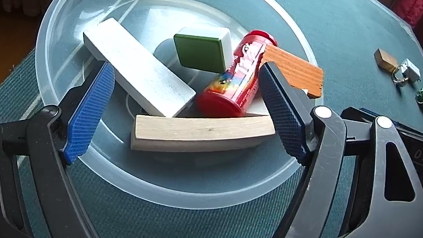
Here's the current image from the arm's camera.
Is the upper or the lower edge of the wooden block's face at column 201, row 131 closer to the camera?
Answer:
lower
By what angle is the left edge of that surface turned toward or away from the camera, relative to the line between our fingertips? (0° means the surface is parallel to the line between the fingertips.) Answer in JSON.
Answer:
{"direction": "toward", "degrees": 16}
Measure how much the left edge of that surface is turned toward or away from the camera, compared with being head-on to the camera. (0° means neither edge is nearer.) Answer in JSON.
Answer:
{"direction": "toward", "degrees": 22}
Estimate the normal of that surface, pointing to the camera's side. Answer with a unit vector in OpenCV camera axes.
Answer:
(0.38, -0.35, -0.85)
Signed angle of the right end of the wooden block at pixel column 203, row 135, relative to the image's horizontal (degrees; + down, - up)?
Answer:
-1
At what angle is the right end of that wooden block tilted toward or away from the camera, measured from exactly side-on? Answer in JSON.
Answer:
{"direction": "away", "degrees": 24}
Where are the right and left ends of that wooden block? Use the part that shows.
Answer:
column 274, row 129 and column 131, row 132
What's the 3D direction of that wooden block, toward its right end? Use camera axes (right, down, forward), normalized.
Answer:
(0.91, 0.01, 0.41)
